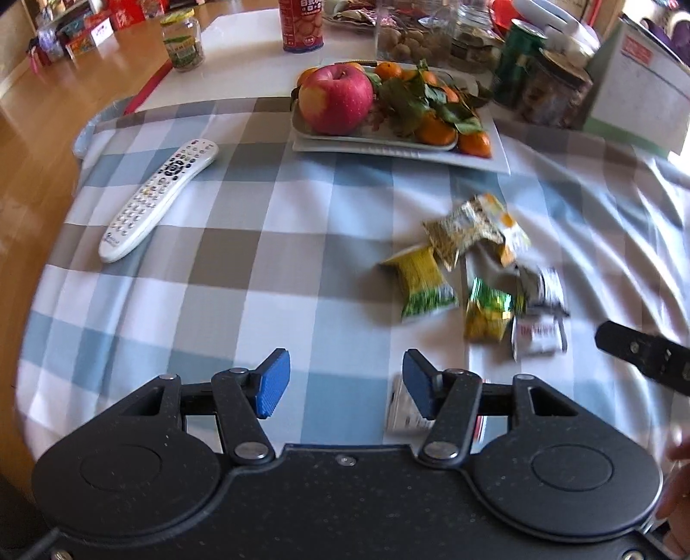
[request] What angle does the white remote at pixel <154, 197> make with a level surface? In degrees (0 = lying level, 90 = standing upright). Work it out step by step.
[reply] Ends: lower <103, 262>; upper <211, 138>
Axis, upper to lower (right, down, forward): x=-0.45, y=0.80, z=-0.40
Up: x=0.00, y=-0.40, z=-0.91
Result: 2 degrees.
